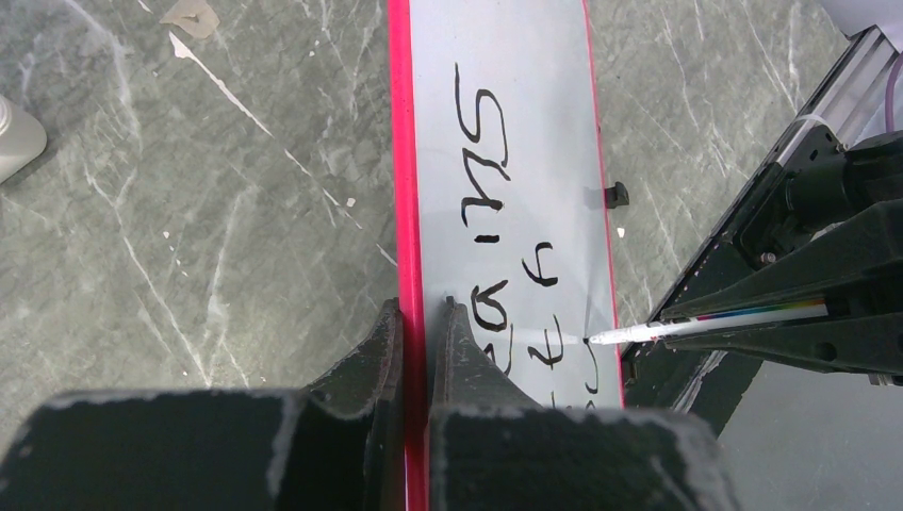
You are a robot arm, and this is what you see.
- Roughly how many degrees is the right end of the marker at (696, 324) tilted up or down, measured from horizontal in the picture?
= 8 deg up
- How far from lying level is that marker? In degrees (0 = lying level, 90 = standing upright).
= 61 deg
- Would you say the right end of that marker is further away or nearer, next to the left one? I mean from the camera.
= nearer
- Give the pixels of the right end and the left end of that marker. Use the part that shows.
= (826, 306) and (589, 340)
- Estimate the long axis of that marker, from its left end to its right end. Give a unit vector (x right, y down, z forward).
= (0.70, -0.25, -0.67)
